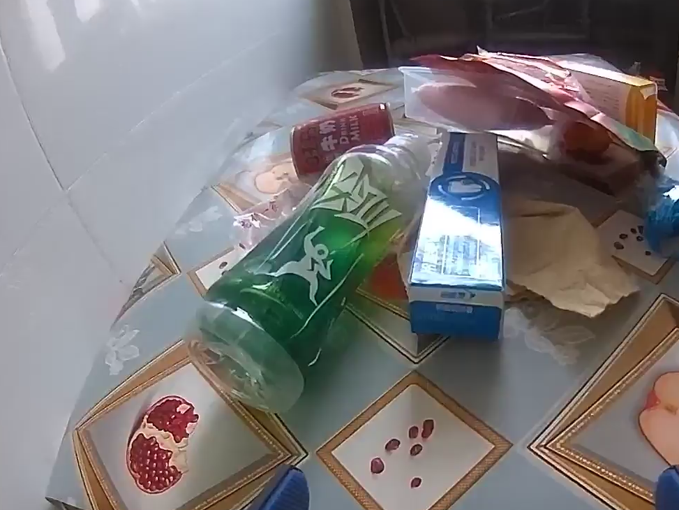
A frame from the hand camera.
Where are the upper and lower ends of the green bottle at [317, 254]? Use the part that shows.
[425, 132] and [223, 388]
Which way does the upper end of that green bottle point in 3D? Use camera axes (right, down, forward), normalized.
[0.48, -0.63, 0.61]
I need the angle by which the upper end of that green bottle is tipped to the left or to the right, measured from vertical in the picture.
right by 38 degrees
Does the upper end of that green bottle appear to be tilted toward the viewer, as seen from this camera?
no
